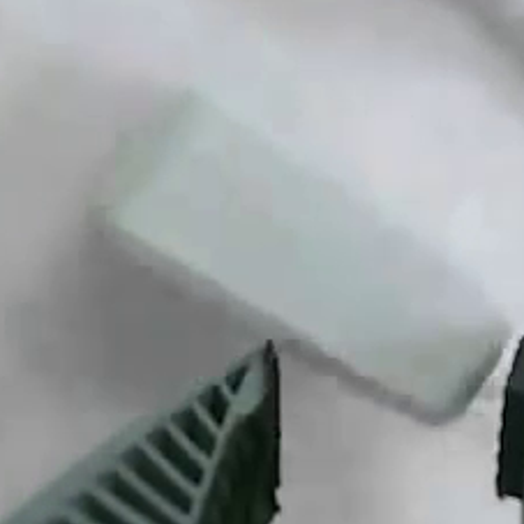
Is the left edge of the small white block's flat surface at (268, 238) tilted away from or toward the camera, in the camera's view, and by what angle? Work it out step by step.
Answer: Normal (right, down, forward): x=0.06, y=-0.03, z=-1.00
Result: 4° toward the camera.
